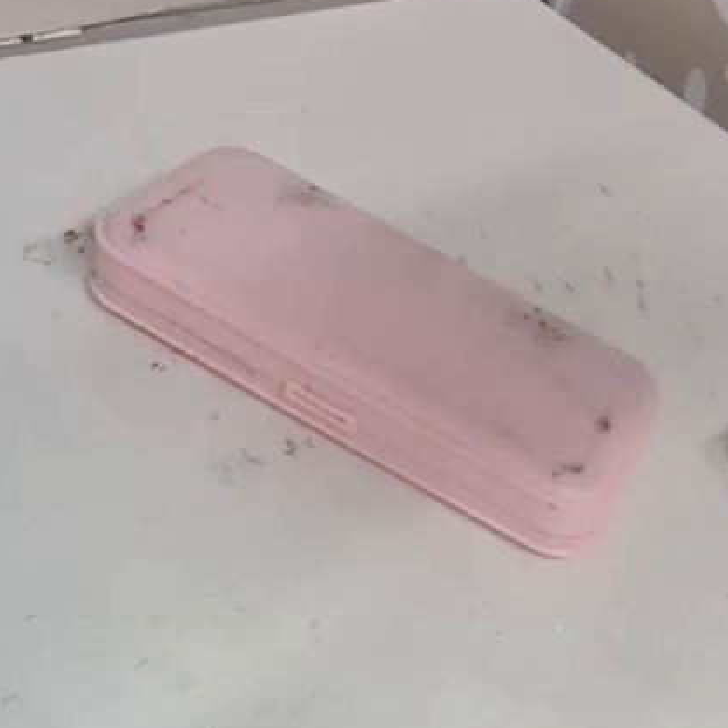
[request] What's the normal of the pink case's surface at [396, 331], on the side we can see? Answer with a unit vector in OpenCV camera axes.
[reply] (0.20, -0.74, -0.64)
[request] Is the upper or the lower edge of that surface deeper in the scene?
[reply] upper
